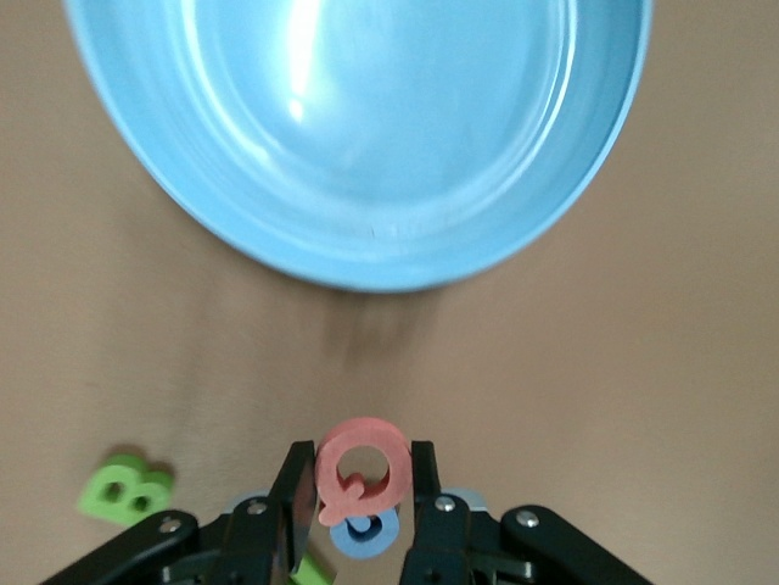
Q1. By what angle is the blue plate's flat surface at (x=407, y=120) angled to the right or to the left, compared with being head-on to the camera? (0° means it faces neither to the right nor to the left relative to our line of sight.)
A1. 12 degrees right

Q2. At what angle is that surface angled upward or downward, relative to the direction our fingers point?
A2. 5 degrees down

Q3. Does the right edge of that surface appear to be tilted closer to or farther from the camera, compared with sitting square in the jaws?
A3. Farther

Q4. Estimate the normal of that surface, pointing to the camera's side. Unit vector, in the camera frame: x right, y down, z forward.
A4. x=0.18, y=0.19, z=-0.97

